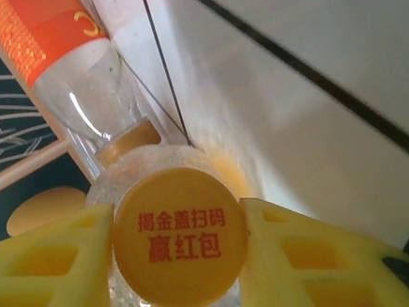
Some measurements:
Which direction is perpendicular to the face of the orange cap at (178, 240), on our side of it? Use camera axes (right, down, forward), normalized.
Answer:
x=0.06, y=-0.11, z=-0.99
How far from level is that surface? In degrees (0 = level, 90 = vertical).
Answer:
85 degrees
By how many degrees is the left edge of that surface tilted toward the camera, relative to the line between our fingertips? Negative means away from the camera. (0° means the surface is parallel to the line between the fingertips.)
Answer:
-1
